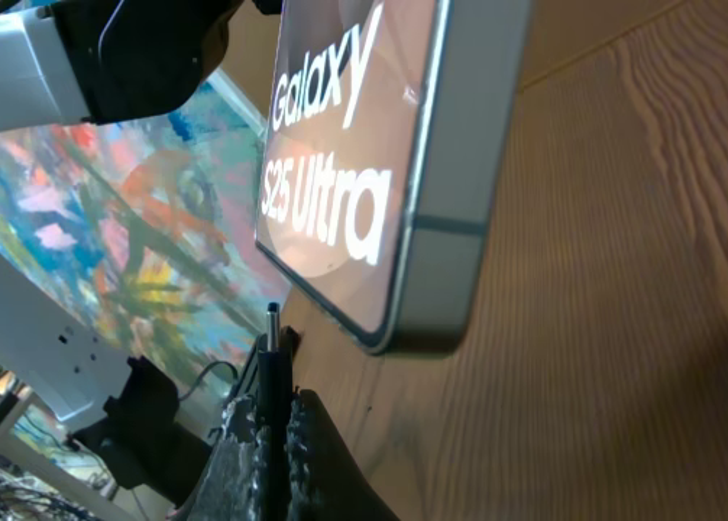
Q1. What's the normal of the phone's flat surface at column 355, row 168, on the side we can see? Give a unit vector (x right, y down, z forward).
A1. [-0.91, -0.10, -0.41]

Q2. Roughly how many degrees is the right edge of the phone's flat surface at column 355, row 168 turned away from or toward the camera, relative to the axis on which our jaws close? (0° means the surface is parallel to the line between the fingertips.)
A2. toward by 76 degrees

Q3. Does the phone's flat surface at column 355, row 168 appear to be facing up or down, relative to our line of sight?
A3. up

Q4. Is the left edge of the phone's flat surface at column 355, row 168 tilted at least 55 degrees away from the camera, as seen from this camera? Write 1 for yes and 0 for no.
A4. 1

